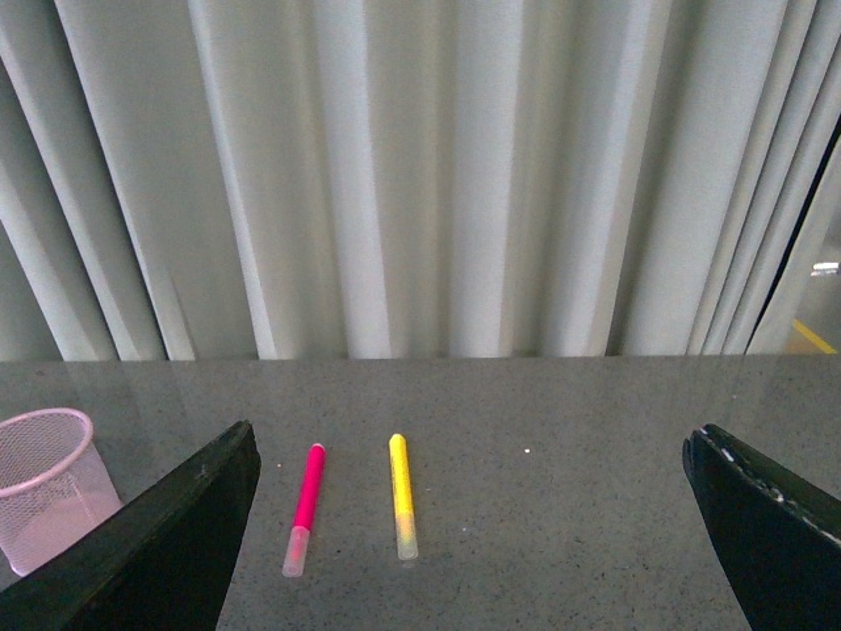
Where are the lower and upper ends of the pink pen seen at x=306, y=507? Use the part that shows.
x=291, y=577 and x=320, y=443
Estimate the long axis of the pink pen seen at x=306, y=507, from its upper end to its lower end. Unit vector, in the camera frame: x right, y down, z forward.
[-0.01, 0.56, -0.83]
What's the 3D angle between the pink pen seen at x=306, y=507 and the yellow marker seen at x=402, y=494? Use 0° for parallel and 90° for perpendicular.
7 deg.
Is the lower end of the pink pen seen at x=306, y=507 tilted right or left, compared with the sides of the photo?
Left.
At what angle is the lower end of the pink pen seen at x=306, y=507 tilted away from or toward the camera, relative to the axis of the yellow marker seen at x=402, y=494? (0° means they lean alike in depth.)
4 deg away.
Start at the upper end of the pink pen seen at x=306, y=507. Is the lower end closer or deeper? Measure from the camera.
Closer.
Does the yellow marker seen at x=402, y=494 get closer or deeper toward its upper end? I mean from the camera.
Deeper.
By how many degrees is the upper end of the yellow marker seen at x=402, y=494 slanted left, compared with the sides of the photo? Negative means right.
5
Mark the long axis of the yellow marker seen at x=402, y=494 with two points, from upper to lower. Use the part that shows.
x=396, y=434 and x=408, y=559
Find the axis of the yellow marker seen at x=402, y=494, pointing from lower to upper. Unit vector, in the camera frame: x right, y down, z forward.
[-0.10, -0.51, 0.85]
